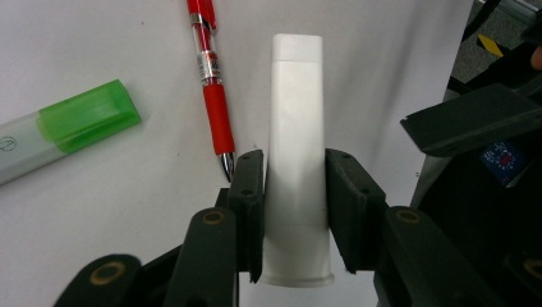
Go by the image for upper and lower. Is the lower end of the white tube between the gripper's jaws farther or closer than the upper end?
closer
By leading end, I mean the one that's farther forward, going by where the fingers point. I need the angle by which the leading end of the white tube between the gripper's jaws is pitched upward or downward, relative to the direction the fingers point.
62° up
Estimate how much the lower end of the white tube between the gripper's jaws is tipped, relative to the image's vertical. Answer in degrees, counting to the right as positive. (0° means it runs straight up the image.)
0
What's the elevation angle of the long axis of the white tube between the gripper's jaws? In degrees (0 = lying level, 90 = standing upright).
3°
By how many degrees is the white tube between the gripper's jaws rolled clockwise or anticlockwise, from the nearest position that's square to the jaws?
1° clockwise
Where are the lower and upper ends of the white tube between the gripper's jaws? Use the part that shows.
(296, 287) and (297, 34)
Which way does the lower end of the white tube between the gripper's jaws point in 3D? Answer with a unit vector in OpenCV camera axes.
(-0.02, 0.98, -0.18)
